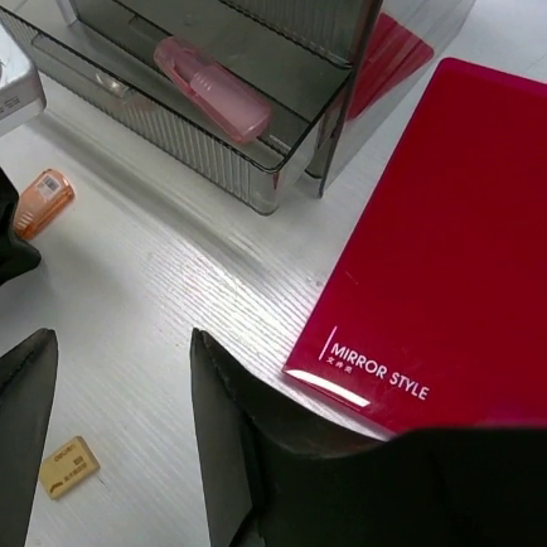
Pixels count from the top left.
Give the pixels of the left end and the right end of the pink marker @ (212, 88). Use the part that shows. (159, 42) and (262, 132)
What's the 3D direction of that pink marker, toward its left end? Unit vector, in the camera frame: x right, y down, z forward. [-0.66, -0.71, 0.26]
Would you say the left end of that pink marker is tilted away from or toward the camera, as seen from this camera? away
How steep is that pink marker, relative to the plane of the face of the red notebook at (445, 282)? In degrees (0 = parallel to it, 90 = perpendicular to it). 2°
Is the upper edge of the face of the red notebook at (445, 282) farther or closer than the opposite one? farther
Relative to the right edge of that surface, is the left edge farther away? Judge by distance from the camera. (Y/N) N
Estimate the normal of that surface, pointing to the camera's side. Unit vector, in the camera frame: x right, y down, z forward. [0.07, -0.36, -0.93]
